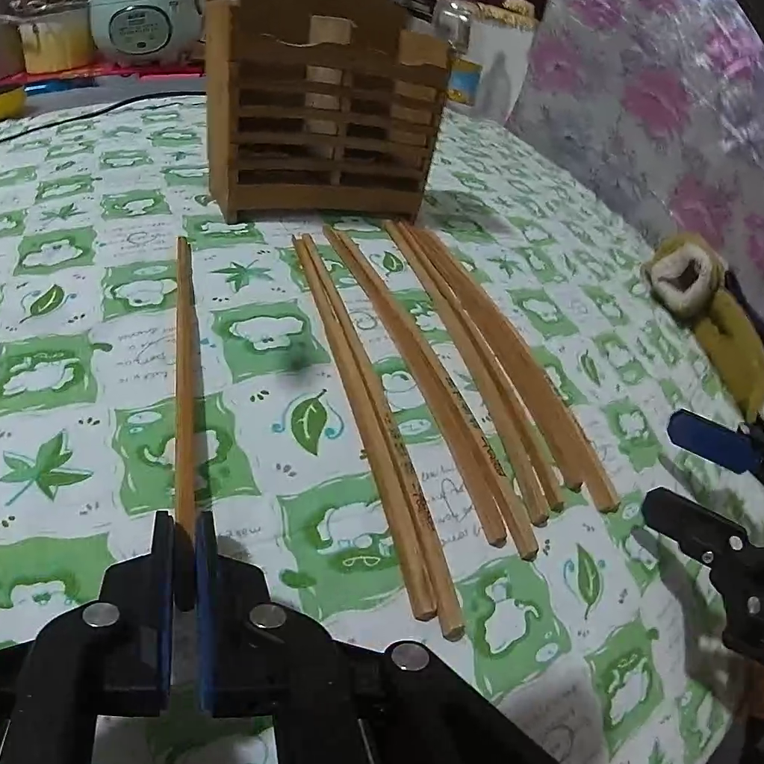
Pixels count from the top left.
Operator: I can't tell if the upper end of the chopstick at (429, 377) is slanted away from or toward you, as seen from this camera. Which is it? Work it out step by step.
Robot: Ends: upper (330, 223); lower (506, 542)
Axis, lower to upper (right, down, forward): x=-0.37, y=-0.74, z=0.57
Result: Away.
